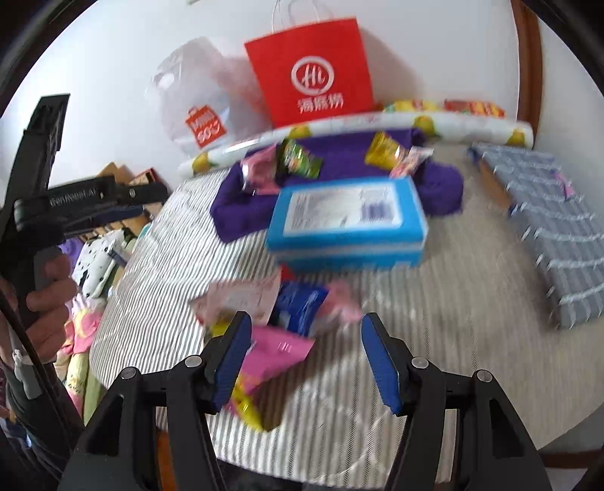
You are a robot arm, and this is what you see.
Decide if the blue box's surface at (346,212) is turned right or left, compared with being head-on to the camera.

left

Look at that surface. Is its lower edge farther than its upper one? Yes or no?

no

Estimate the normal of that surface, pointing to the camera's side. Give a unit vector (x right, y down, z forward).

[-0.26, -0.60, -0.76]

